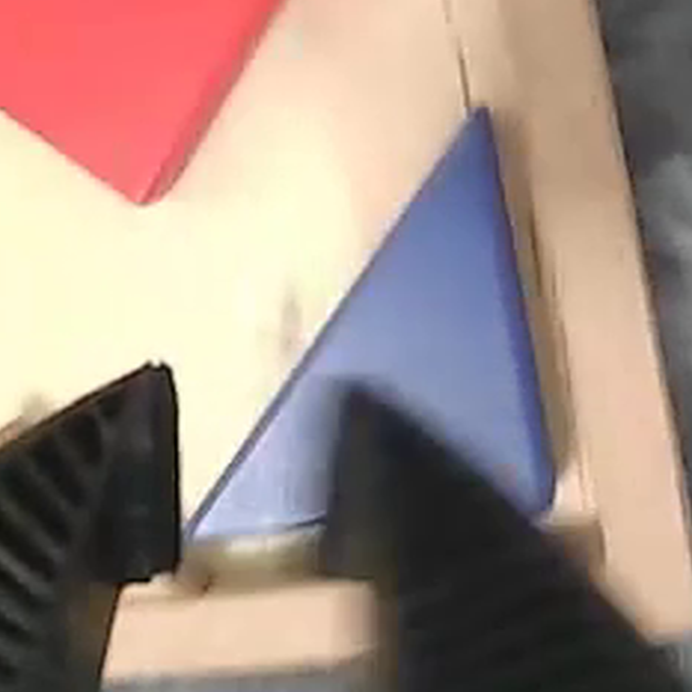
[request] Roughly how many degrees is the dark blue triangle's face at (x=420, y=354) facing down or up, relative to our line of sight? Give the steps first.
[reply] Normal (right, down, forward): x=-0.29, y=0.25, z=-0.93
Result: Down by 15 deg
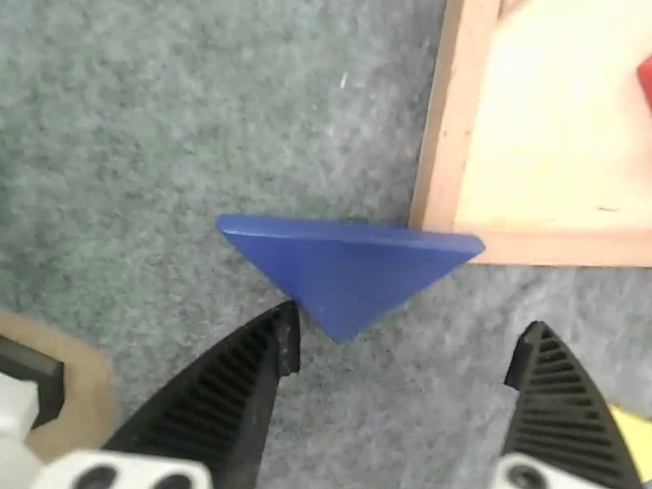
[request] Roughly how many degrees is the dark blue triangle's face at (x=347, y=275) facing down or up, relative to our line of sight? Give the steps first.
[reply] Normal (right, down, forward): x=0.01, y=0.50, z=-0.86
Result: Down by 34 deg
